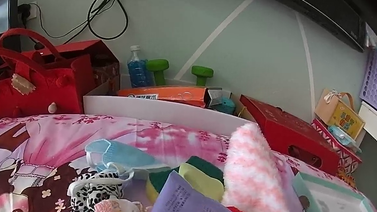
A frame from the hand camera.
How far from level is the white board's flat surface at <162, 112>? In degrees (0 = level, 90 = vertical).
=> 80 degrees
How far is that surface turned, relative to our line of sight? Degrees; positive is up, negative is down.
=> -9
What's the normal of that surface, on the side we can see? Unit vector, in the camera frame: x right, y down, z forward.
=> [0.03, 0.12, -0.99]
